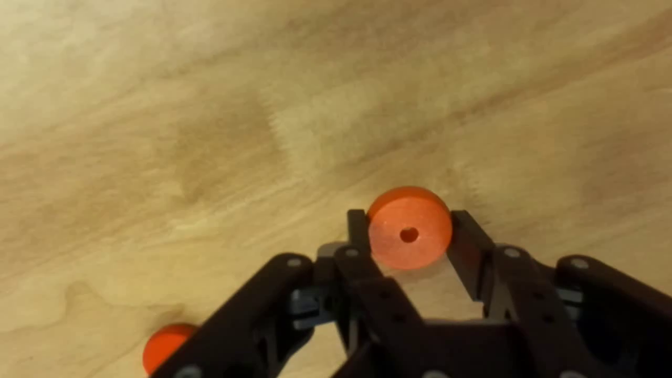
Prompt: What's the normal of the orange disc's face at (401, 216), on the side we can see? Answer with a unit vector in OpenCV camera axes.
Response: x=-0.04, y=0.32, z=-0.95

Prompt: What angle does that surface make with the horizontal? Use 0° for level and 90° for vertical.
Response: 6 degrees

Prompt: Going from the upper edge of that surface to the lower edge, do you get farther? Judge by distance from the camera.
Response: yes

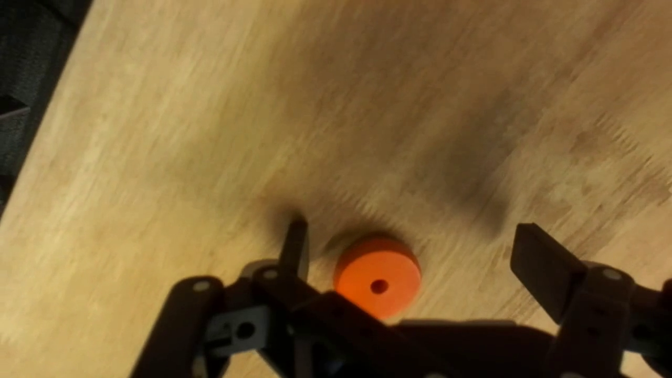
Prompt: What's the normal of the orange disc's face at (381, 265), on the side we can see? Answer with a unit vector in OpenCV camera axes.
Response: x=0.08, y=0.36, z=-0.93

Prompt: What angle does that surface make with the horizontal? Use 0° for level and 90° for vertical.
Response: 3 degrees

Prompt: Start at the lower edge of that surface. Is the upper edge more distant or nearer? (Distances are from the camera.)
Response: nearer

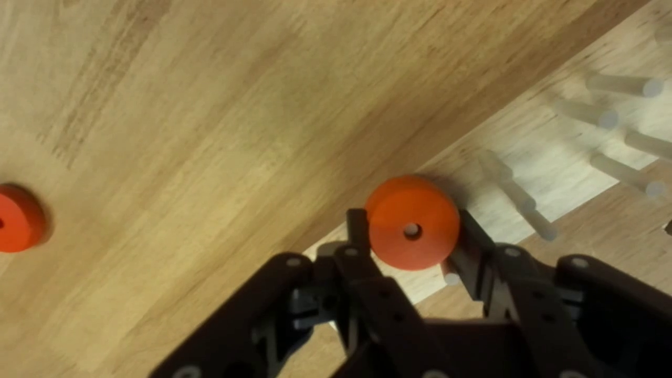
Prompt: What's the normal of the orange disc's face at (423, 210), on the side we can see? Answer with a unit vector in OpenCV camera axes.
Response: x=-0.03, y=0.14, z=-0.99

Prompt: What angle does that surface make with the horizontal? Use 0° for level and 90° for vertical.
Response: 11 degrees

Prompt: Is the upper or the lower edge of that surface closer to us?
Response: upper

